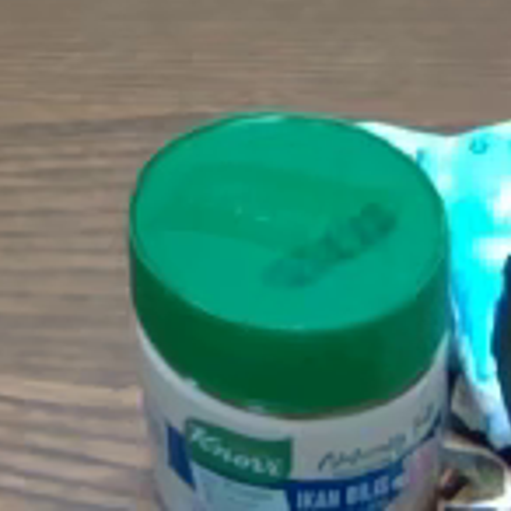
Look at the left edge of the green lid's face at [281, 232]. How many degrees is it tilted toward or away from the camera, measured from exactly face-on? 0°.
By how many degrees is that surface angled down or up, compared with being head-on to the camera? 43° up.
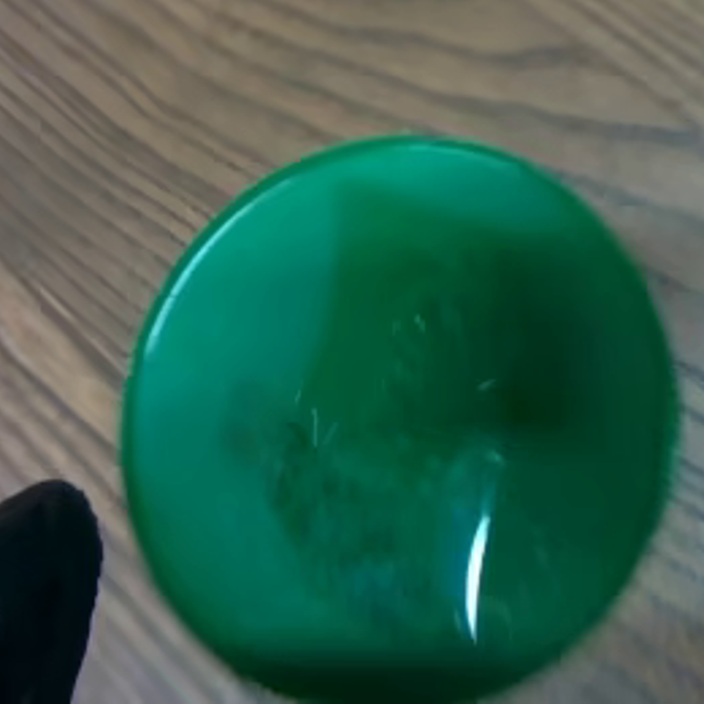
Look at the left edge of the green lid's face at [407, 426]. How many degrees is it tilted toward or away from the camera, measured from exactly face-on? 15° away.
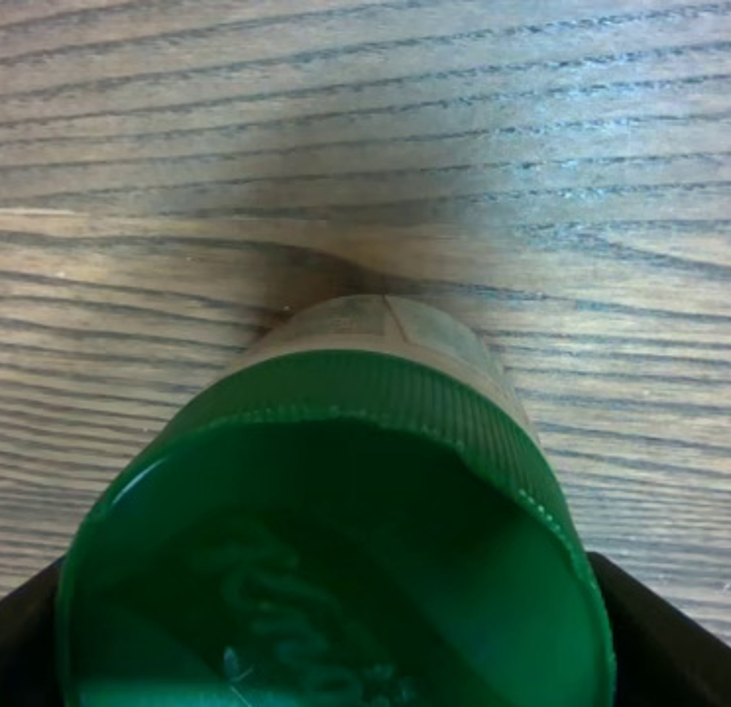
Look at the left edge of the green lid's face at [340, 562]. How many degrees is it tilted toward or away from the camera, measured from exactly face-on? 5° away.
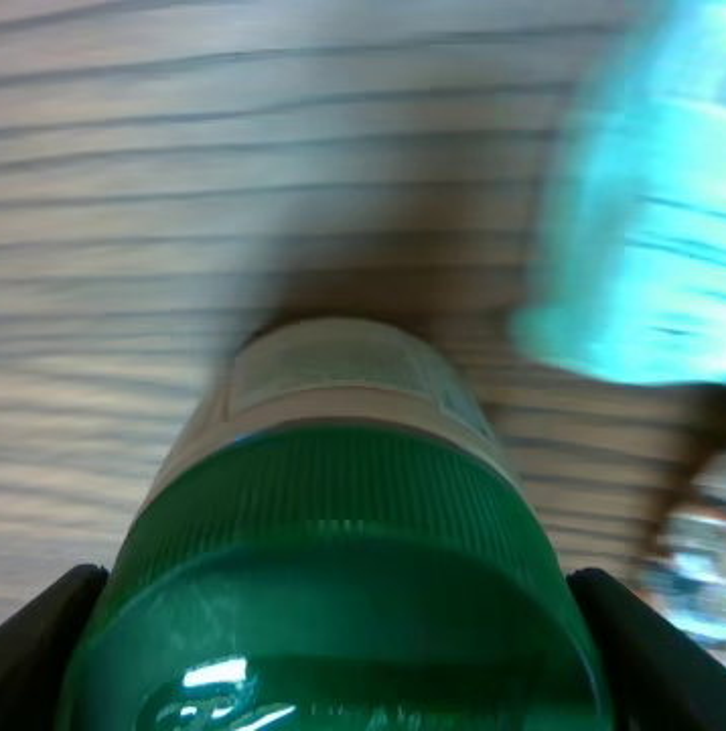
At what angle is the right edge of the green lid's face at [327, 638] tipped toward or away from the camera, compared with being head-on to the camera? 0°.
